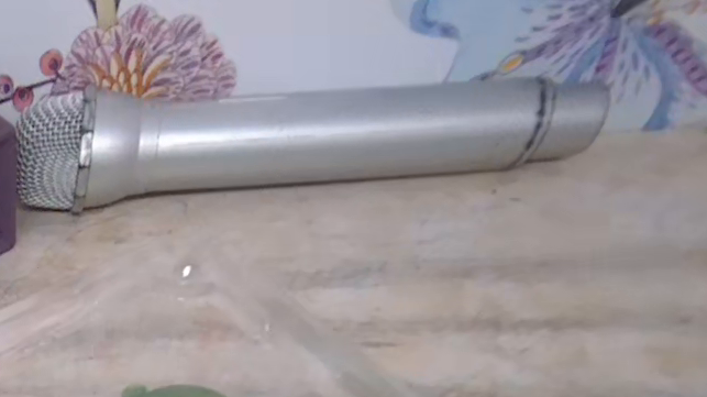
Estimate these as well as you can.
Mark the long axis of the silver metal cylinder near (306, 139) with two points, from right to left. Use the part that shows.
(604, 119) and (79, 154)
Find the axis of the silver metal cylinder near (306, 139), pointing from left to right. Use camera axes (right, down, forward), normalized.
x=0.92, y=0.09, z=0.38
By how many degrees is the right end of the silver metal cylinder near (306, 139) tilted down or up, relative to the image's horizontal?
4 degrees up
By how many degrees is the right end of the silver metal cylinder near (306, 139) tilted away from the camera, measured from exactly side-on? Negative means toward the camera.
20
